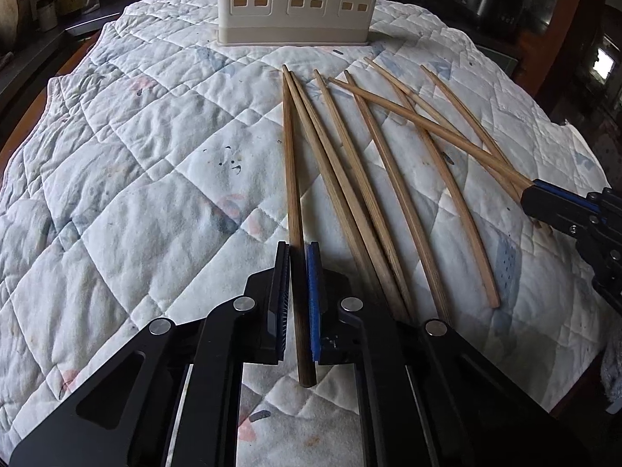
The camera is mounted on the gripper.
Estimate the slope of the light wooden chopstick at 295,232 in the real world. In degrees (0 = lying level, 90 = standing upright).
1°.
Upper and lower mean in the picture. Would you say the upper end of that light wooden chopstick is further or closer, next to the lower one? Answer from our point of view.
Further.
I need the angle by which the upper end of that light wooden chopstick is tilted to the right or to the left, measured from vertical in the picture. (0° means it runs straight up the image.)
4° to the left.
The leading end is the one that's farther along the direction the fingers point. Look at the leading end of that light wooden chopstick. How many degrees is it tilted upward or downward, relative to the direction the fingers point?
35° upward.
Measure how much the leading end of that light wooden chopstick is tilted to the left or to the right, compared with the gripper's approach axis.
5° to the left.
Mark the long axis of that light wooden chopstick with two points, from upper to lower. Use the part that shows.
285,76 and 307,387
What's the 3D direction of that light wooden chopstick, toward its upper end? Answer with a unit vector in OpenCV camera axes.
x=-0.09, y=-0.88, z=0.47
